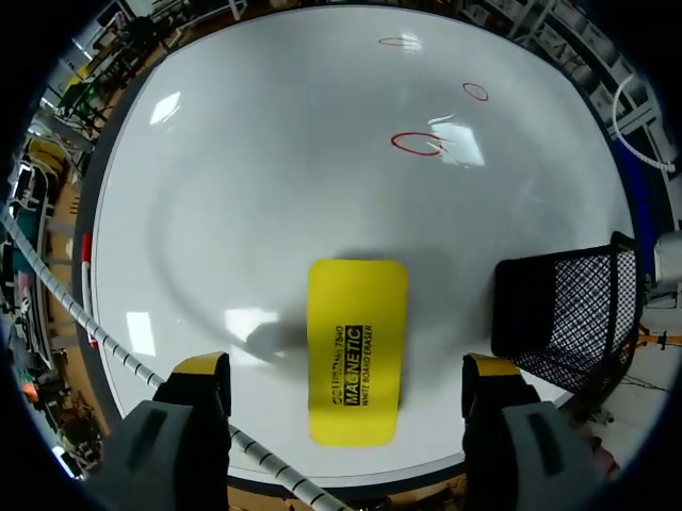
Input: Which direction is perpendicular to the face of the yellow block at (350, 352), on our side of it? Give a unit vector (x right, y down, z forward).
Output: [-0.02, -0.14, -0.99]
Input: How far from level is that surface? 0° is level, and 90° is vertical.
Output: 1 degree
